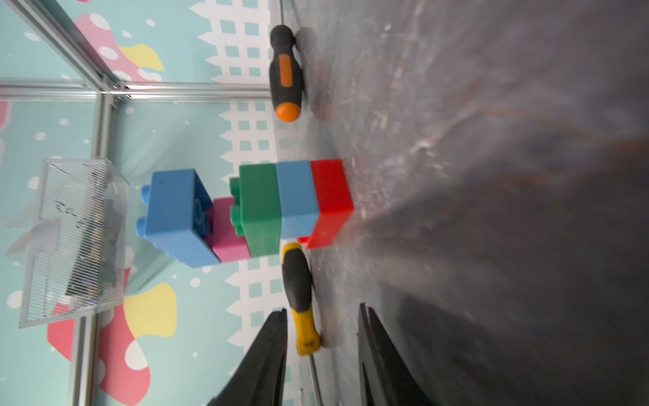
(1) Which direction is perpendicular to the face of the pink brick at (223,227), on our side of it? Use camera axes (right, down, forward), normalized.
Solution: x=0.18, y=-0.37, z=-0.91
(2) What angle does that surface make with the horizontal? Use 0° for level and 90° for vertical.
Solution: 88 degrees
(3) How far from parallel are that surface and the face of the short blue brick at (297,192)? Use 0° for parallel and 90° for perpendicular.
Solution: 4 degrees
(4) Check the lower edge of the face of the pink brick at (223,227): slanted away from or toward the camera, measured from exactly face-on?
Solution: Toward
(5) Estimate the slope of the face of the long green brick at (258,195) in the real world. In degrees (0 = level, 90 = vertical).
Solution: 88 degrees
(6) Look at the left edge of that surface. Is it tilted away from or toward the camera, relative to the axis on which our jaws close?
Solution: Toward
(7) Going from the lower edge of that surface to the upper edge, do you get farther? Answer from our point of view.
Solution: Yes
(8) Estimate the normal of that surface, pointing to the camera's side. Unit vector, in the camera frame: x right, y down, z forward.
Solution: x=0.17, y=-0.41, z=-0.90
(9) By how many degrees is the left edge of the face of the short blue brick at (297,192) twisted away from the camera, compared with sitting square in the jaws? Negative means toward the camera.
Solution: -11
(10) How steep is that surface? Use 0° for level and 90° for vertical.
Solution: 90 degrees
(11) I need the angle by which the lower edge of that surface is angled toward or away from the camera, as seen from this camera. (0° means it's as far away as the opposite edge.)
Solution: Toward by 27 degrees
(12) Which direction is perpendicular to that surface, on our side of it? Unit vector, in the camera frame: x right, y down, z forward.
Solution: x=0.20, y=-0.42, z=-0.88
